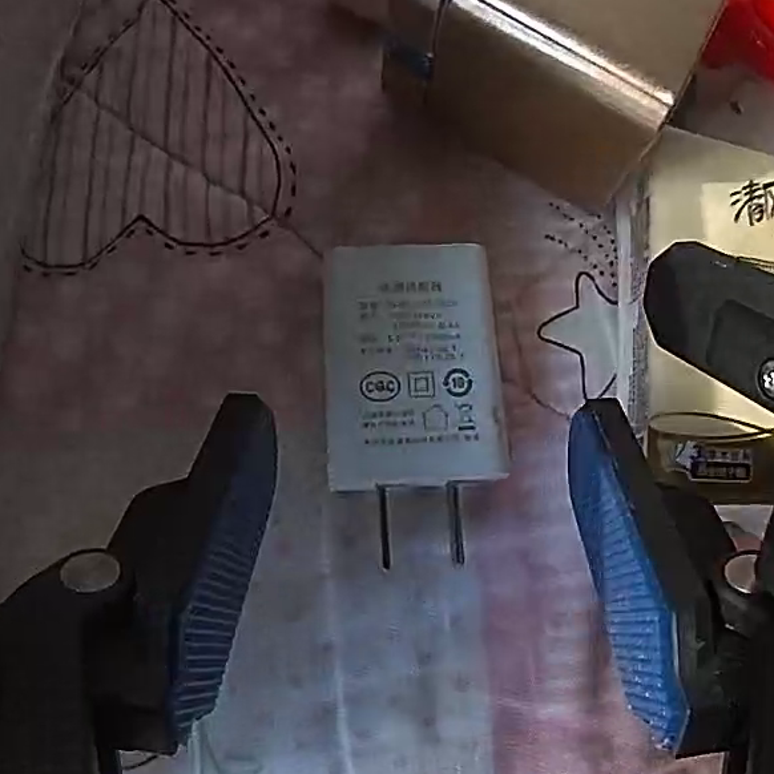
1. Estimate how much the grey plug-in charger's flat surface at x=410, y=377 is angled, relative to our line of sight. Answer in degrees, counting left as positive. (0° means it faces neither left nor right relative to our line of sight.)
-4
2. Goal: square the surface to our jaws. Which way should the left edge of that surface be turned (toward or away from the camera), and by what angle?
Turn it away from the camera by 4°
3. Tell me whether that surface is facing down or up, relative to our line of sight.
Up
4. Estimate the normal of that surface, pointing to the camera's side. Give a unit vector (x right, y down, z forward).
[0.05, -0.20, -0.98]
